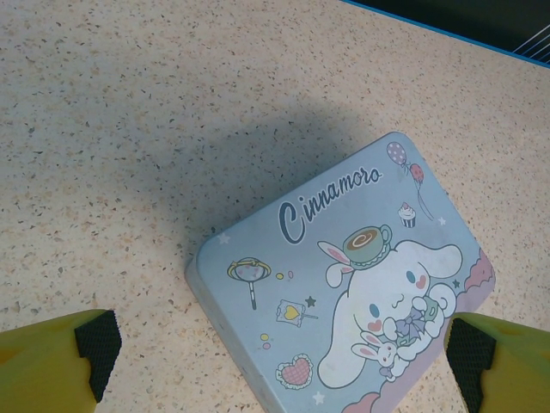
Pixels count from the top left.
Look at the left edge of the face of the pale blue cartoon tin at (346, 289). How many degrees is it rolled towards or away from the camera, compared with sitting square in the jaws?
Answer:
21 deg towards
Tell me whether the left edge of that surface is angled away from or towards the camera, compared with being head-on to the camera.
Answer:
towards
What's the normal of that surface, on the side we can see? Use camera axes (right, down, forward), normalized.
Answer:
(0.35, -0.28, -0.90)
